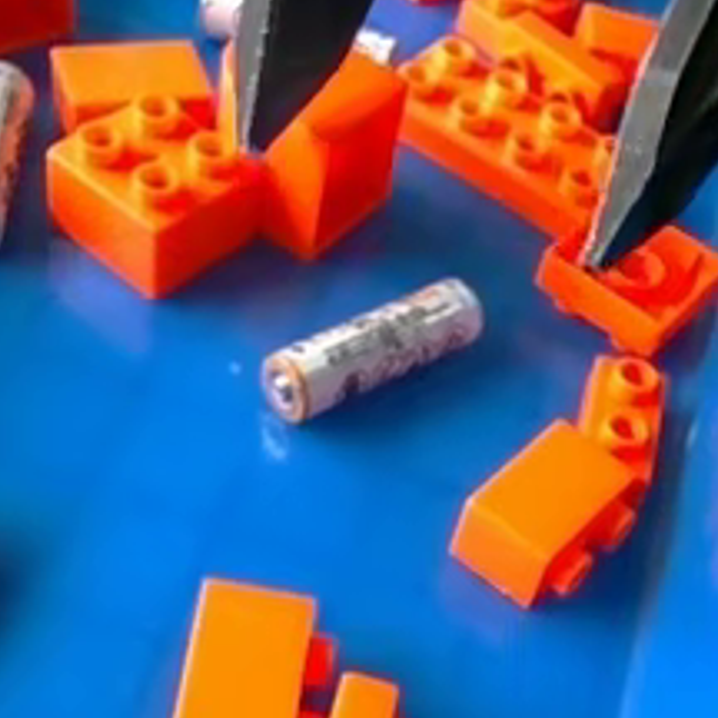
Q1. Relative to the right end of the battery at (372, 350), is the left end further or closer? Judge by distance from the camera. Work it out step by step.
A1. Ends: left (266, 396); right (479, 303)
Axis, right to left (right, down, forward): (-0.78, 0.34, -0.53)
Result: closer

